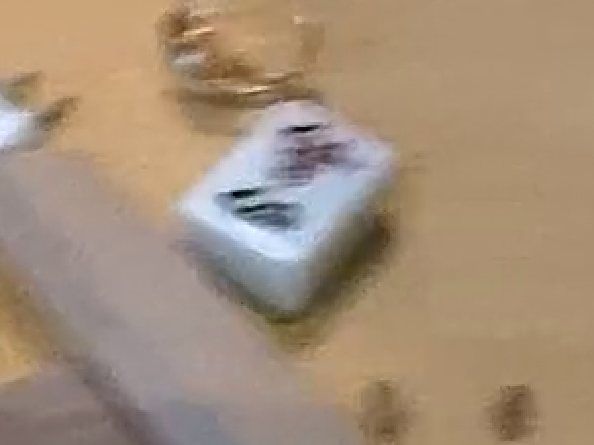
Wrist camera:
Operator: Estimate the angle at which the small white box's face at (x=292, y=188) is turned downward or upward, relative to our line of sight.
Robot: 41 degrees upward
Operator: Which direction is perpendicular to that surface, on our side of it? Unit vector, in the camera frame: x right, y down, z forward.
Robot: x=0.07, y=-0.63, z=-0.78
